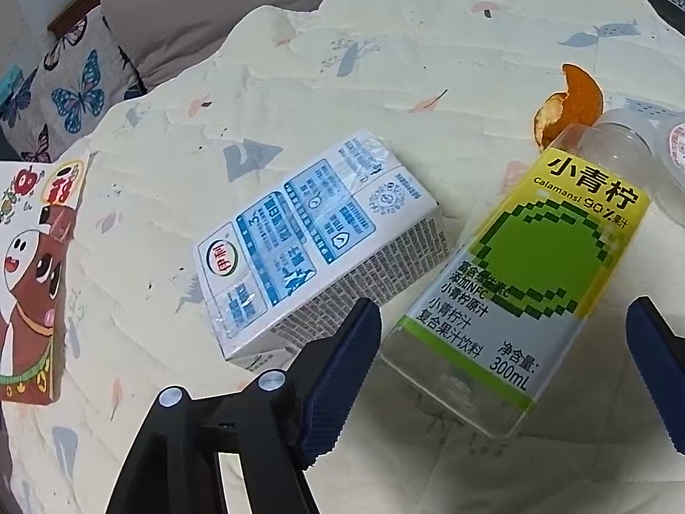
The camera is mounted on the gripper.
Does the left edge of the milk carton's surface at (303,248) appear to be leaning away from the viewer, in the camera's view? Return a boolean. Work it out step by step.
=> Normal (right, down, forward): [-0.35, -0.45, -0.82]
Result: True
